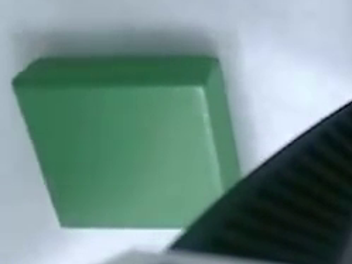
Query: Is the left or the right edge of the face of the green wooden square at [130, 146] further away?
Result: left
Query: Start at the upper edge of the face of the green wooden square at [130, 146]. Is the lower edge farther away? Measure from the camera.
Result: yes
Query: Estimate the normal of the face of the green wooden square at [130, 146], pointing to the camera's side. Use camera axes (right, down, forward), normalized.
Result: [-0.34, 0.59, -0.73]
